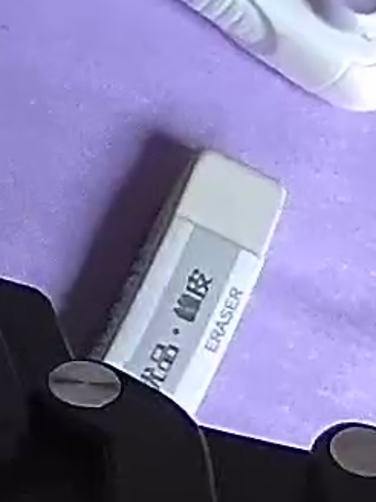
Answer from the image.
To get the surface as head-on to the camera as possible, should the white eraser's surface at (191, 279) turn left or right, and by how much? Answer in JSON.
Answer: {"turn": "left", "degrees": 20}
